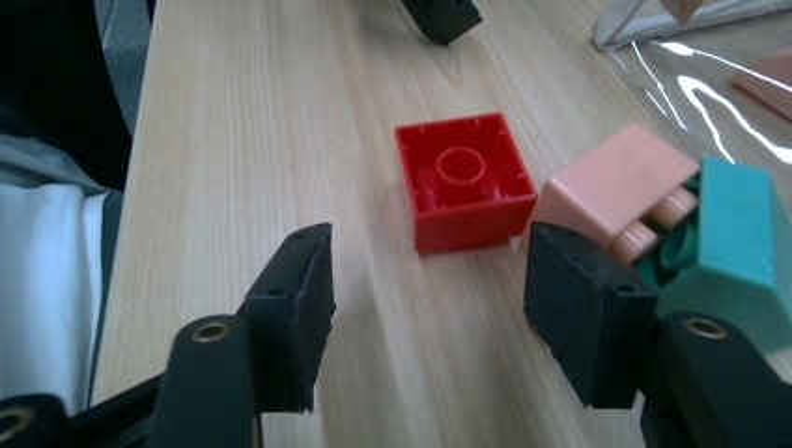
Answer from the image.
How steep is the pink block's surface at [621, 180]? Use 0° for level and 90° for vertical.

2 degrees

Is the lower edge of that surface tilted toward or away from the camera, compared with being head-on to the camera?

toward

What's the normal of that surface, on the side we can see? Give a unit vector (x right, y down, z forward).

(-0.06, -0.55, -0.83)

